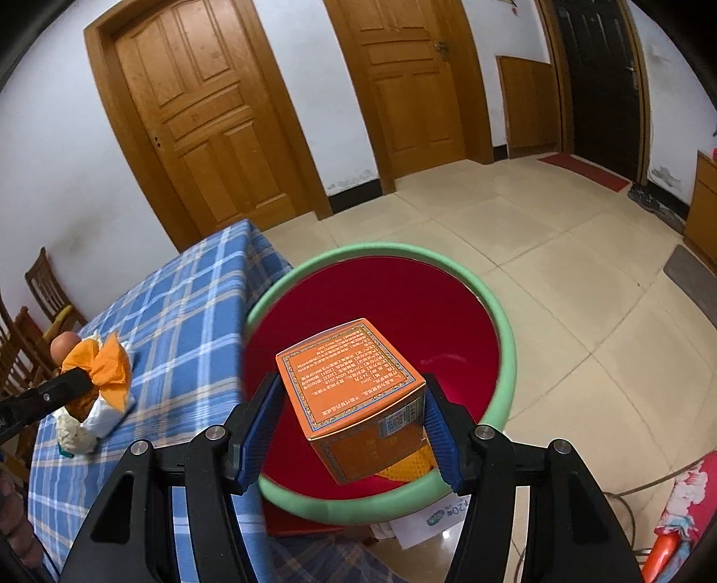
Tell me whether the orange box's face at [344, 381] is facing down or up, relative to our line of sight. up
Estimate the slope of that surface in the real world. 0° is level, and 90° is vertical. 8 deg
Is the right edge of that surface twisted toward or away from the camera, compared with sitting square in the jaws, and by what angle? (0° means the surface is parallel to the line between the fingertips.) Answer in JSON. {"direction": "toward", "degrees": 11}
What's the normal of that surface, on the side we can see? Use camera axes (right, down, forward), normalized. x=-0.18, y=-0.81, z=-0.57
